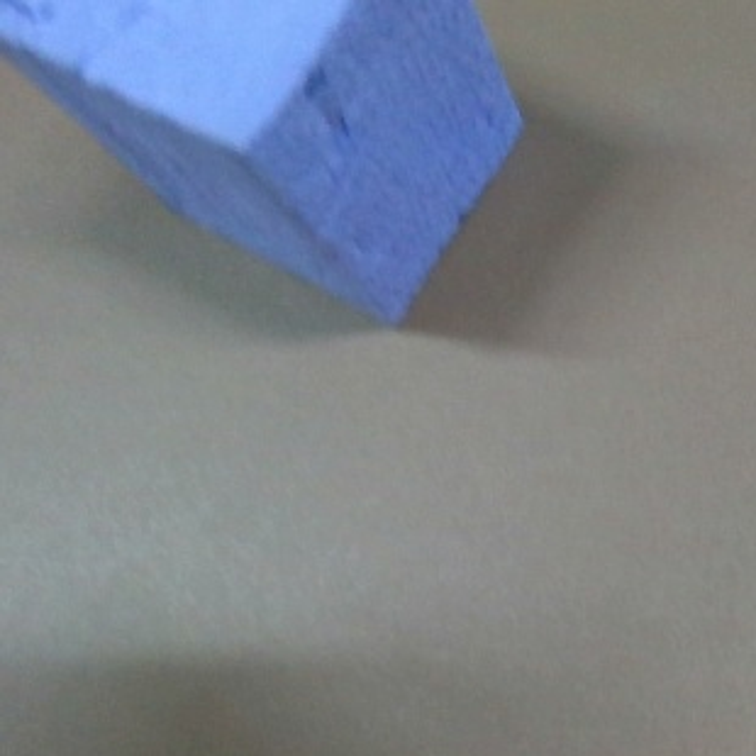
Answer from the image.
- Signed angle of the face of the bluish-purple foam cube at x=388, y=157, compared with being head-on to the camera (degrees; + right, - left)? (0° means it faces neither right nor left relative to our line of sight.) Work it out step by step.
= Normal (right, down, forward): [0.75, 0.38, -0.54]
Result: 52
